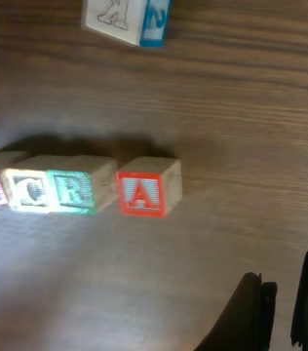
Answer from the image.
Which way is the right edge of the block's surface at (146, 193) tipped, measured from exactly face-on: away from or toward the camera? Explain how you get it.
Normal (right, down, forward): x=-0.41, y=0.35, z=-0.84
Result: toward the camera
